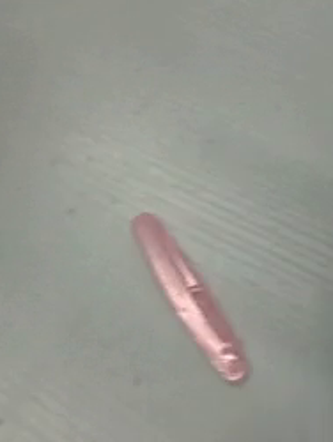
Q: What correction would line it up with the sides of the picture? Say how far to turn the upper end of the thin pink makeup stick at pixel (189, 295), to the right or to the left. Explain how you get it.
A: Ends: upper (138, 215); lower (243, 380)
Result: Turn it 32° right
